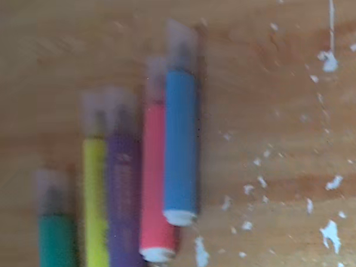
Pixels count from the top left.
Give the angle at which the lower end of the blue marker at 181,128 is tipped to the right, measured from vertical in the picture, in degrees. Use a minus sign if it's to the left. 0
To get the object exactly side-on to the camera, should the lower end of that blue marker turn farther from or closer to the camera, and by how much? turn it farther from the camera by 30 degrees
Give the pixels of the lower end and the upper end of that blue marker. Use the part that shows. 180,226 and 182,23
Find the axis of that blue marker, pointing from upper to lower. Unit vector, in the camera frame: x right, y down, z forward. [-0.07, 0.88, -0.48]
